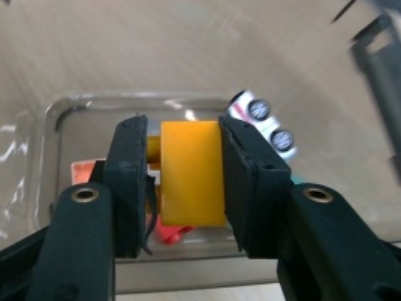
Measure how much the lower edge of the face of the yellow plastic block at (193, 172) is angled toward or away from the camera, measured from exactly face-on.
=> toward the camera by 6 degrees
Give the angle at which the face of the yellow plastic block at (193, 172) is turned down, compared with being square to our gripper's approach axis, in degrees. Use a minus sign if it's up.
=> -33
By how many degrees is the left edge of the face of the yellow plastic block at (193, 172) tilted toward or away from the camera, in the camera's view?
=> toward the camera by 4 degrees
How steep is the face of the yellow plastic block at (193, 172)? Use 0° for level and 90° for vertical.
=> 15 degrees
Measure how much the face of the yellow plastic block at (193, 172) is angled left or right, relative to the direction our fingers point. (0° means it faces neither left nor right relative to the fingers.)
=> left by 4 degrees
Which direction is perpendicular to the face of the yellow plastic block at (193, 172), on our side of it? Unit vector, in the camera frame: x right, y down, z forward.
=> [0.08, -0.17, -0.98]
